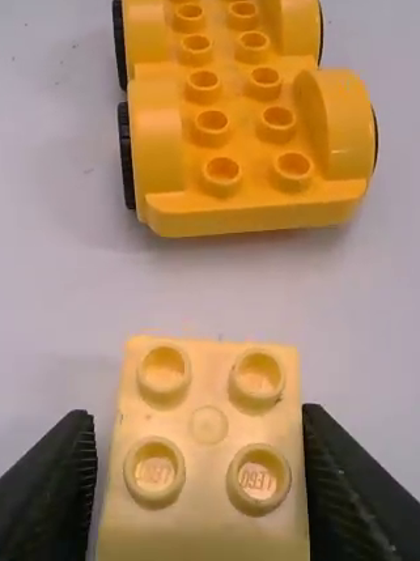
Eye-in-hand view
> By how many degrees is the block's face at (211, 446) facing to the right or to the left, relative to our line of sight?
Right by 3 degrees.
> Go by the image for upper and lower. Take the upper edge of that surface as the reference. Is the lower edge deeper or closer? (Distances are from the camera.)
Closer.
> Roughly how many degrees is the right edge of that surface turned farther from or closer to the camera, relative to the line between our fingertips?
Farther by 1 degree.
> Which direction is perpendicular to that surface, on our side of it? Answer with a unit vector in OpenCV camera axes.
[0.05, -0.51, -0.86]
